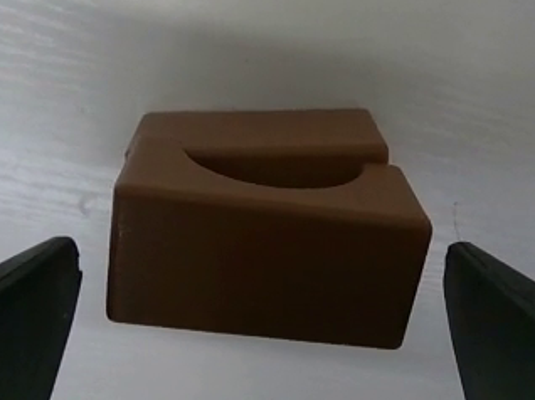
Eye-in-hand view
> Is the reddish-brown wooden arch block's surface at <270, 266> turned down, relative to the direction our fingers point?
no
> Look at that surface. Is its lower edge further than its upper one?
yes
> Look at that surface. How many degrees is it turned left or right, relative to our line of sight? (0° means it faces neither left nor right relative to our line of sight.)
0°
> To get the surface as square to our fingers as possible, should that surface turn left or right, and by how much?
turn it 2° left
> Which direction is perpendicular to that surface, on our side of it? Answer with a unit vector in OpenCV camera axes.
[0.00, 0.41, -0.91]
